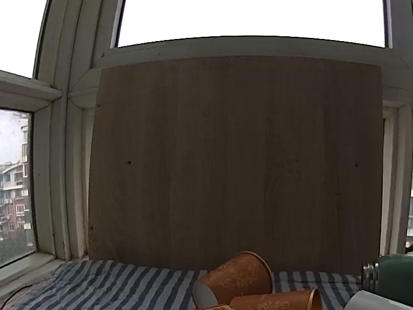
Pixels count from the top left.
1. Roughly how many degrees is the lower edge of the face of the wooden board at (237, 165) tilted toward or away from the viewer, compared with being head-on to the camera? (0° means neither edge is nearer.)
Toward the viewer by 7 degrees
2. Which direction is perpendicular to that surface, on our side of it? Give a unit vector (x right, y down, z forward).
x=-0.19, y=-0.16, z=-0.97
